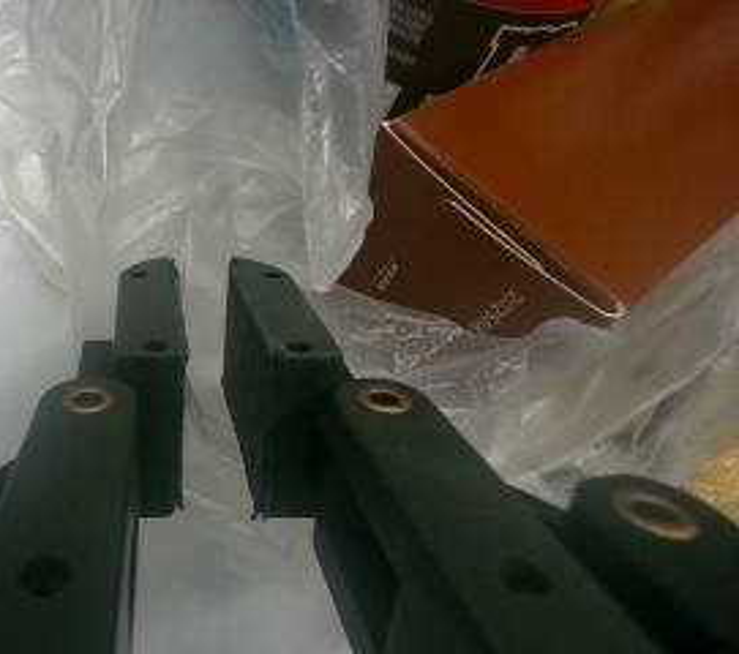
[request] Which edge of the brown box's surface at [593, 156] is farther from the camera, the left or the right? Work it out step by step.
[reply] Normal (right, down, forward): [0.39, -0.51, -0.76]
Result: The right edge
